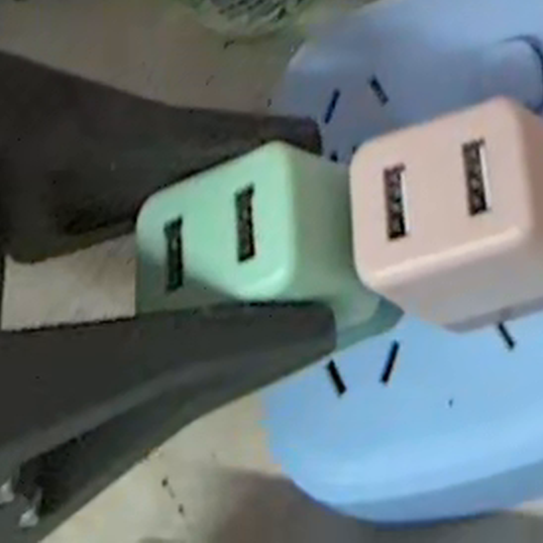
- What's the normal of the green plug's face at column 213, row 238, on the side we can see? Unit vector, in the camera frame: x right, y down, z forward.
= x=-0.54, y=-0.17, z=-0.82
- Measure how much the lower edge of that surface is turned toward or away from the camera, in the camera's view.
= 14° toward
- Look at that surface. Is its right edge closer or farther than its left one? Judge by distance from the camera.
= Closer
